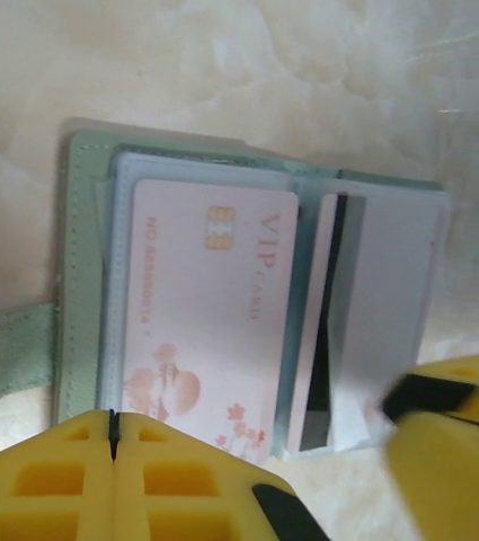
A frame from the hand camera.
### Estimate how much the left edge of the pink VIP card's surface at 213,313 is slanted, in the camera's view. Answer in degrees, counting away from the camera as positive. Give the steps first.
Normal (right, down, forward): x=0.63, y=0.14, z=-0.76
Result: -37

